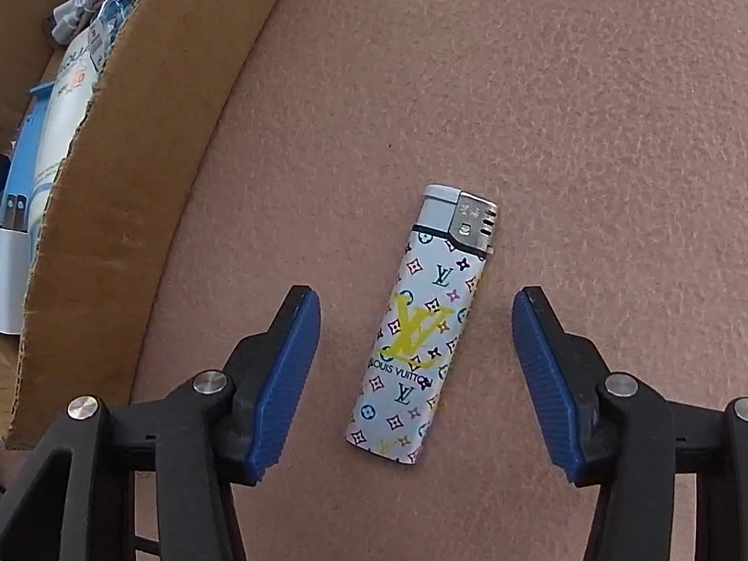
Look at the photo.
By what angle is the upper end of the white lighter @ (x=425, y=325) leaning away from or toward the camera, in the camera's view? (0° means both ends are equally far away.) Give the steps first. Ends: upper (x=468, y=192); lower (x=378, y=455)
Axis, lower to upper (right, down, forward): [0.33, -0.94, -0.01]
Result: 5° toward.
